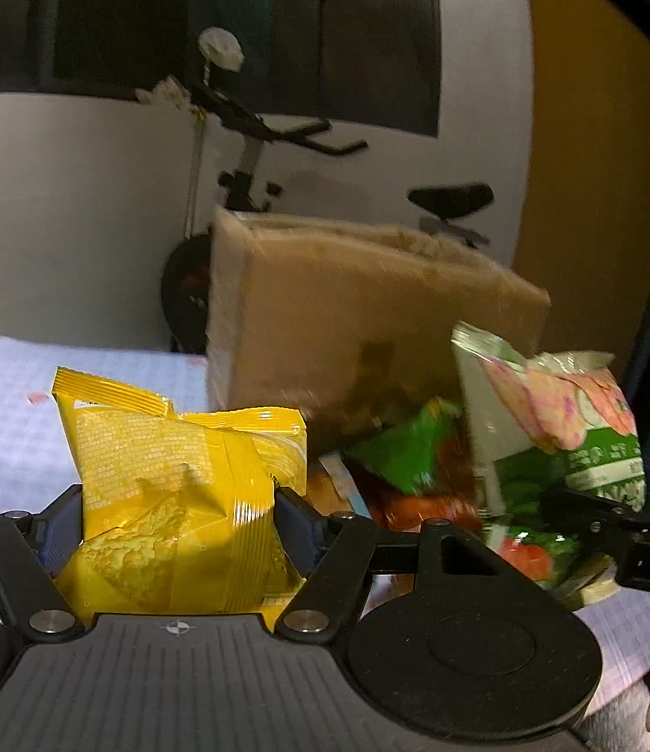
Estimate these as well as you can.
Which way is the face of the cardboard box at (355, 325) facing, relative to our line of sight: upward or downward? down
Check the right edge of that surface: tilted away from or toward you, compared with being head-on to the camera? away
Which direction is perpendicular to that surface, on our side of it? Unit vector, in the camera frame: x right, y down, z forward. x=0.17, y=0.45, z=-0.88
